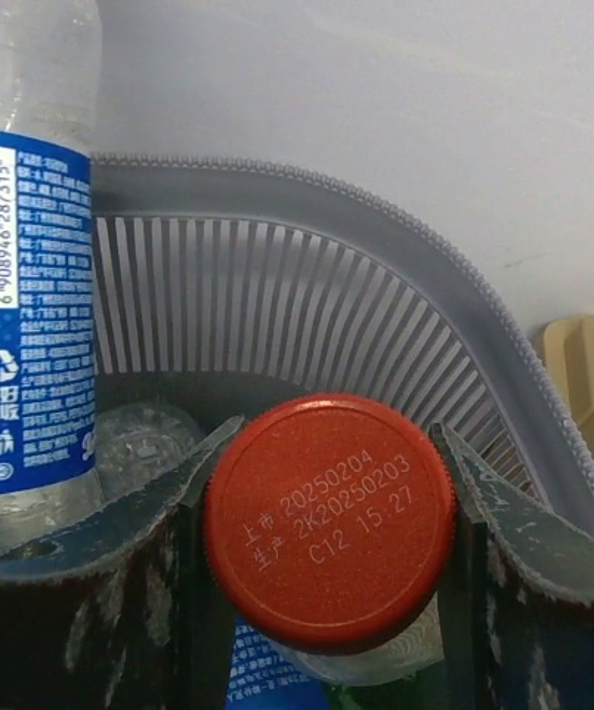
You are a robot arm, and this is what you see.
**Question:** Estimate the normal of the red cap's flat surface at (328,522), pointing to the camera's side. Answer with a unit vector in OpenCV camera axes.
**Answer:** (-0.15, -0.43, -0.89)

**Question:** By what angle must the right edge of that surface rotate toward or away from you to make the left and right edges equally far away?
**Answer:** Turn it away from me by 6°.

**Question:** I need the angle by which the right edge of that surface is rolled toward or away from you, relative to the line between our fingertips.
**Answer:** Toward by 3°.

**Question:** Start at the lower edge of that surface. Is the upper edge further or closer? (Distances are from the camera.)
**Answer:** Further.

